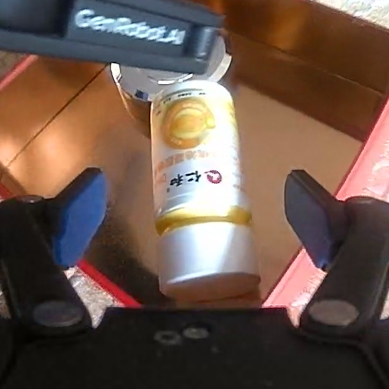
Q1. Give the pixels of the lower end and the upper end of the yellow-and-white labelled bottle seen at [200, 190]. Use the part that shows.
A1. [209, 302] and [192, 78]

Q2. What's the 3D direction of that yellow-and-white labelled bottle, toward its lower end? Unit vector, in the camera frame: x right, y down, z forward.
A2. (0.06, 0.89, -0.45)

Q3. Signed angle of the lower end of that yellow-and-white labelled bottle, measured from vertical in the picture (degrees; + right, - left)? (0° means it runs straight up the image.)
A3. 4

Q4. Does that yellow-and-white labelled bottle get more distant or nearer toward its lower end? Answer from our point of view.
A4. nearer

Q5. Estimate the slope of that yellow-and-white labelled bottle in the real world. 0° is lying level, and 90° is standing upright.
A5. 0 degrees

